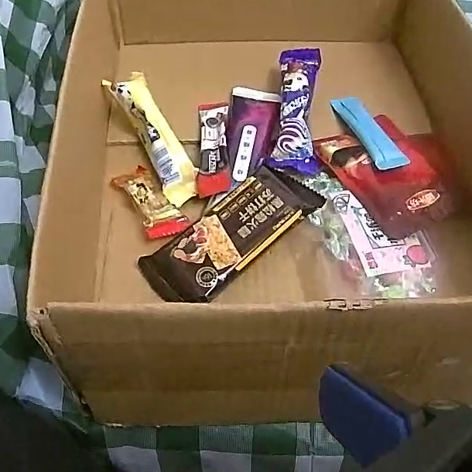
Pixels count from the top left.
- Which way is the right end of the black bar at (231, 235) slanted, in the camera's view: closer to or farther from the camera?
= Farther
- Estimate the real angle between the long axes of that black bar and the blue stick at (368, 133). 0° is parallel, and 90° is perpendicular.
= 61 deg
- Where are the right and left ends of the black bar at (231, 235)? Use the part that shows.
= (302, 172) and (159, 297)
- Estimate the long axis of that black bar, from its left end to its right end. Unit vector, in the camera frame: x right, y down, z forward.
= [0.71, -0.61, 0.35]
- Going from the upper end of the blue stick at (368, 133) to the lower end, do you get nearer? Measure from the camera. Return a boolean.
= True
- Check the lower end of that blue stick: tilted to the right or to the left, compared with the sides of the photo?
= Right
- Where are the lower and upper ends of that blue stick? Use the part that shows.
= (399, 171) and (336, 95)
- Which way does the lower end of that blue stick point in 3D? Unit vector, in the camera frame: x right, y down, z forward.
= [0.22, 0.62, -0.75]
